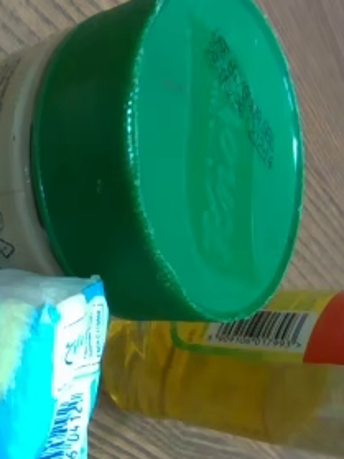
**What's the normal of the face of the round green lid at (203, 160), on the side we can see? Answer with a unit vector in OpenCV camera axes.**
[0.81, -0.04, -0.59]

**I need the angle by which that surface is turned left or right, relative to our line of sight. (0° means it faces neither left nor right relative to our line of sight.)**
right by 57°

